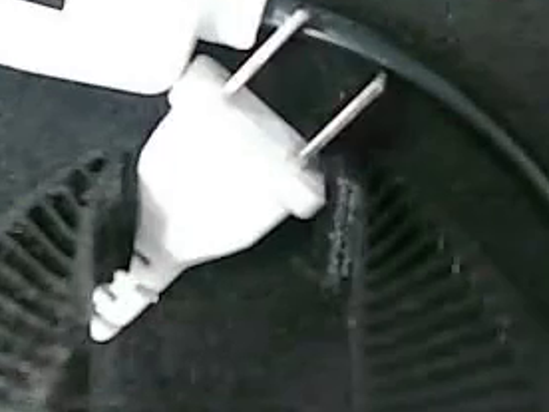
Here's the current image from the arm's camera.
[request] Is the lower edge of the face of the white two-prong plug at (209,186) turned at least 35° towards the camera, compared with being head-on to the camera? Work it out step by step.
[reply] Normal (right, down, forward): x=-0.13, y=0.33, z=-0.93
Result: No.
